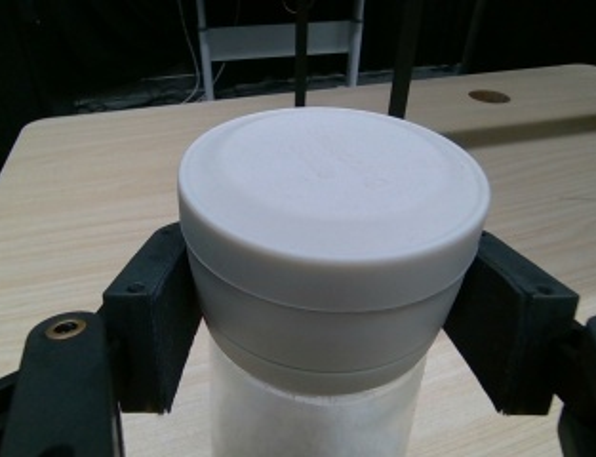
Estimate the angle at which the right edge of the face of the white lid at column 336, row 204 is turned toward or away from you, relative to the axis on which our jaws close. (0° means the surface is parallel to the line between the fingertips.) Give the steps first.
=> Normal (right, down, forward): x=0.05, y=-0.77, z=-0.64
Line between the fingertips: x=1.00, y=0.00, z=0.04
Result: 1° away from me
